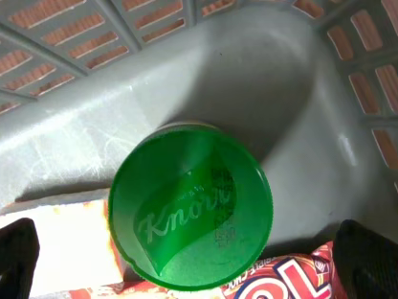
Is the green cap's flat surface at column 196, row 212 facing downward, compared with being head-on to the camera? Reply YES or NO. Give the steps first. Normal (right, down, forward): [0.02, 0.13, -0.99]
Result: YES
